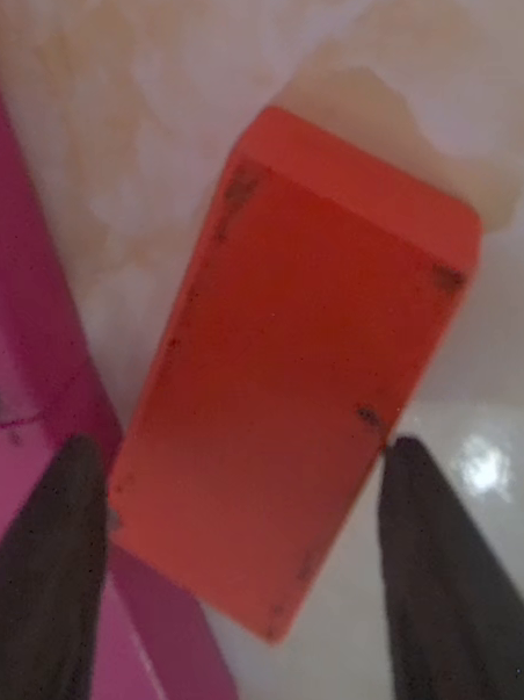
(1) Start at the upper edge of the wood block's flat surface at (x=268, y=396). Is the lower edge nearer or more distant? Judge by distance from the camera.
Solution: more distant
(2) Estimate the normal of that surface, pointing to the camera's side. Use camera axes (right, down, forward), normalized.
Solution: [-0.26, 0.53, -0.81]
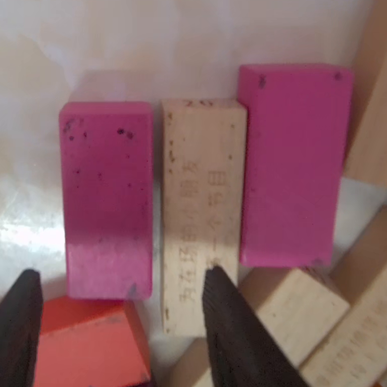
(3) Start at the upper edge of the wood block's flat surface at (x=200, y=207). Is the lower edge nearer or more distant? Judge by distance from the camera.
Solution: more distant
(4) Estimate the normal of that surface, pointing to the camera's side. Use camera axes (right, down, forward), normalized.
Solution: [0.18, 0.45, -0.88]
